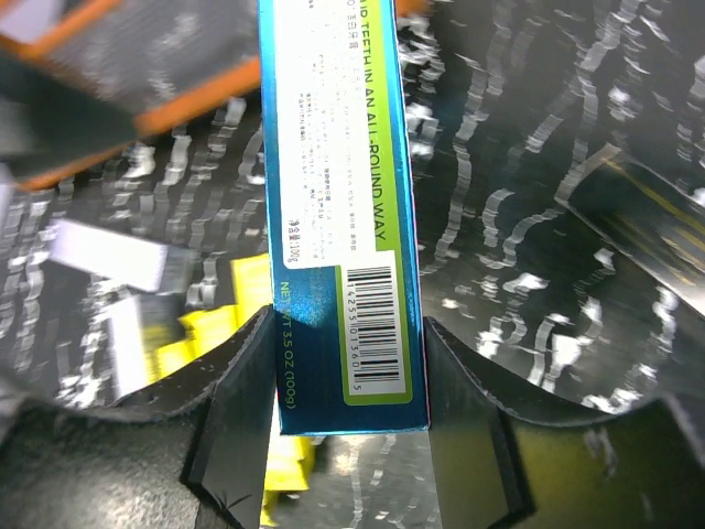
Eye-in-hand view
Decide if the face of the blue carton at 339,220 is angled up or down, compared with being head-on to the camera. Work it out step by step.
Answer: Normal (right, down, forward): [-0.18, -0.14, -0.97]
Result: Up
